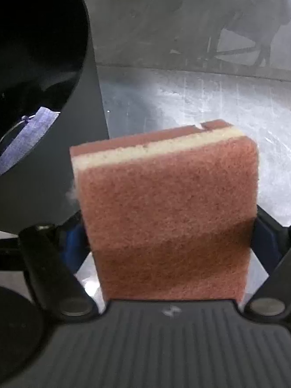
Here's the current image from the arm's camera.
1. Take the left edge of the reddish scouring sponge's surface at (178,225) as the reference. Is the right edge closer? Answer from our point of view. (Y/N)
N
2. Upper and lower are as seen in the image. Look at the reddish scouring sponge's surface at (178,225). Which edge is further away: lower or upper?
Lower
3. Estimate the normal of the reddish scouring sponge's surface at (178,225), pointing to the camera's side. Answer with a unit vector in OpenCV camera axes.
x=0.18, y=0.42, z=-0.89
